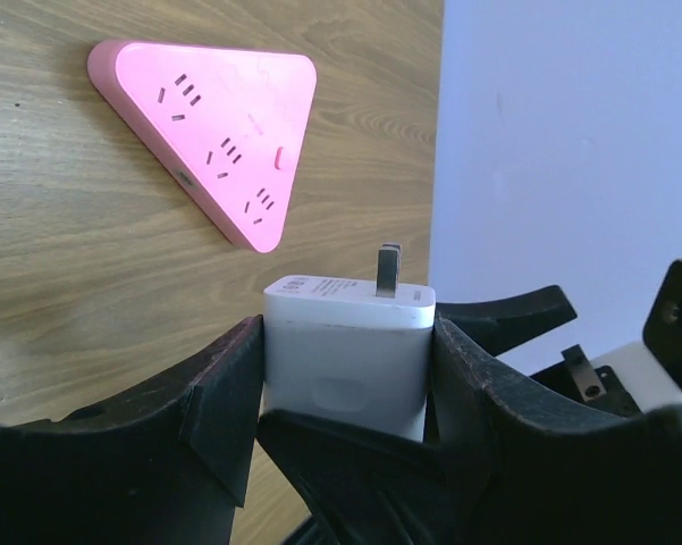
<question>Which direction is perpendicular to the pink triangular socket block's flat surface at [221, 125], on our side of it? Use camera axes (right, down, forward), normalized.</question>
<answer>x=0.74, y=0.27, z=-0.61</answer>
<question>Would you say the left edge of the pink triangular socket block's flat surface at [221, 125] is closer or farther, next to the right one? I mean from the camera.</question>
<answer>Closer.</answer>
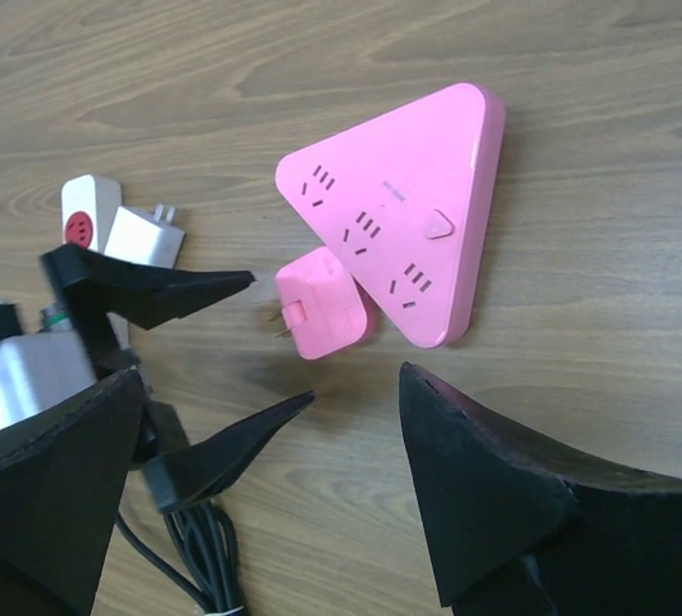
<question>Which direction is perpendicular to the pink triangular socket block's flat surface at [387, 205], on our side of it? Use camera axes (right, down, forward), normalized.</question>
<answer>x=-0.56, y=0.12, z=-0.82</answer>
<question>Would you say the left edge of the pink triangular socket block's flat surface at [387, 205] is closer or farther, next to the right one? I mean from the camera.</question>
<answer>Farther.</answer>
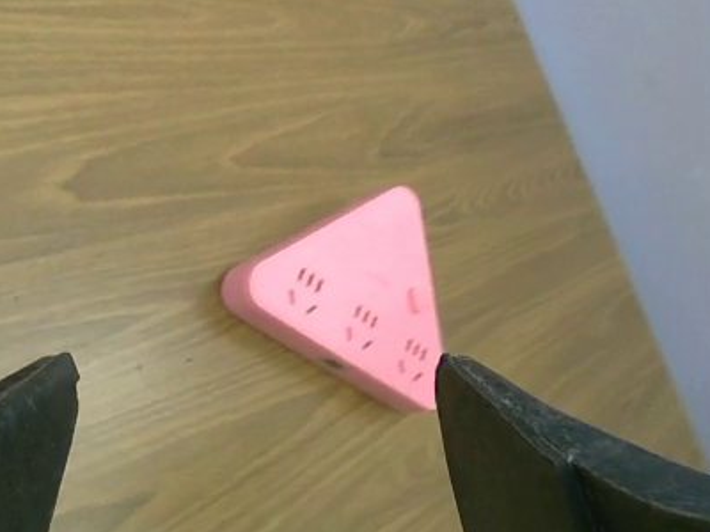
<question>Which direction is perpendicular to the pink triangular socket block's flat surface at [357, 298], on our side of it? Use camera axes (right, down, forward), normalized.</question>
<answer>x=0.63, y=-0.14, z=-0.76</answer>
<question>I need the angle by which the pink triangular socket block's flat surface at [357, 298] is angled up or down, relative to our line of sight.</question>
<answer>Up by 8°.</answer>
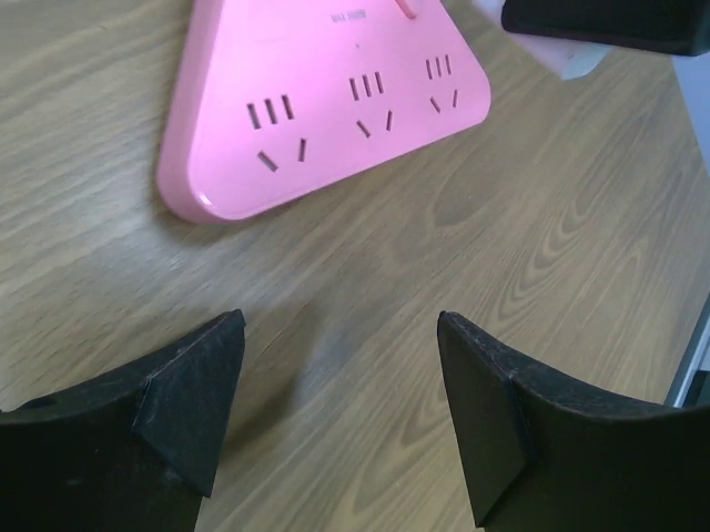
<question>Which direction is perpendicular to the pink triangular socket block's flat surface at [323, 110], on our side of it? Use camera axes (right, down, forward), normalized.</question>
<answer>x=0.55, y=0.12, z=-0.82</answer>
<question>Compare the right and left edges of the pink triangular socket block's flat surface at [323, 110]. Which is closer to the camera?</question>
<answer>The left edge.</answer>
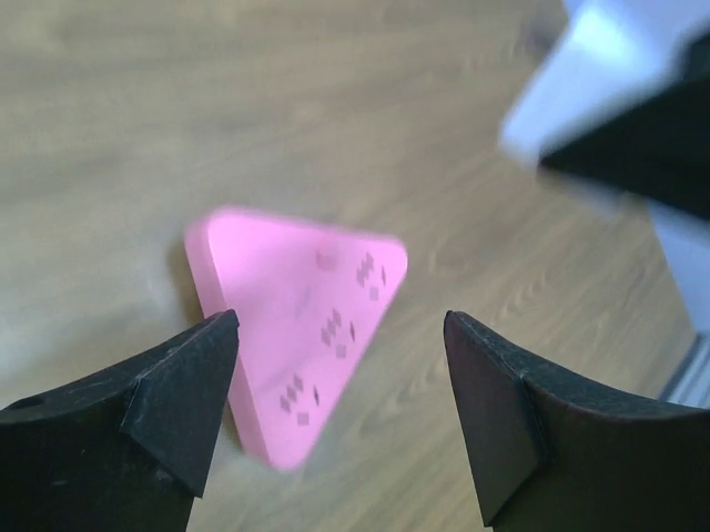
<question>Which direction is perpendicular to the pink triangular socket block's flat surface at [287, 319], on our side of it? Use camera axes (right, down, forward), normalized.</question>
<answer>x=0.64, y=-0.07, z=-0.77</answer>
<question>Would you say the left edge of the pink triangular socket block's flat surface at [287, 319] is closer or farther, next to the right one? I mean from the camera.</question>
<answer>Closer.</answer>
